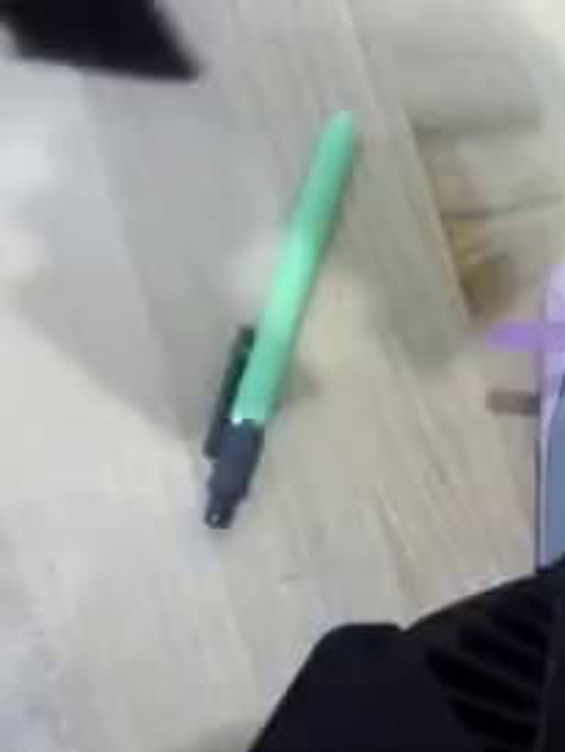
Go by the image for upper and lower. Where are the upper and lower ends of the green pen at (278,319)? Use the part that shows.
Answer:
(350,116) and (204,525)
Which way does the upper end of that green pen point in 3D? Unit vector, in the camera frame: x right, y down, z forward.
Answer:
x=0.30, y=-0.92, z=0.26
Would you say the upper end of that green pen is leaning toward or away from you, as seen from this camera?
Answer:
away
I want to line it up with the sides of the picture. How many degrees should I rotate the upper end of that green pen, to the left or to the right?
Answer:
turn it 20° left
